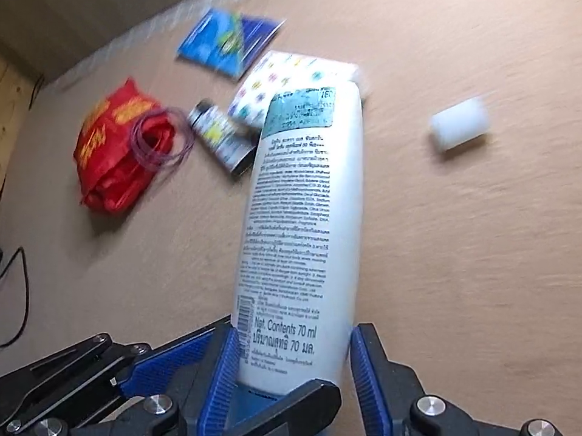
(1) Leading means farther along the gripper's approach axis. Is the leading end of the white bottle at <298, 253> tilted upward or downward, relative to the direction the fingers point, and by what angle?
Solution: 67 degrees up
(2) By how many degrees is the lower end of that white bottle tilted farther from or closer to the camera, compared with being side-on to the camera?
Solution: 7 degrees closer
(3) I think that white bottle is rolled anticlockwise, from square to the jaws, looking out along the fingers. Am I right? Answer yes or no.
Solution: no
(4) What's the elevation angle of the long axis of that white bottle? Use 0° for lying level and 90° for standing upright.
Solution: 3 degrees
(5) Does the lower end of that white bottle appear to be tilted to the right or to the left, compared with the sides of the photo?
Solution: left
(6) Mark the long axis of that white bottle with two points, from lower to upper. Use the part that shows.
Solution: <271, 428> and <323, 77>
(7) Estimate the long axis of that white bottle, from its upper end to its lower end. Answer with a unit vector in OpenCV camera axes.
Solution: [-0.15, 0.97, -0.19]
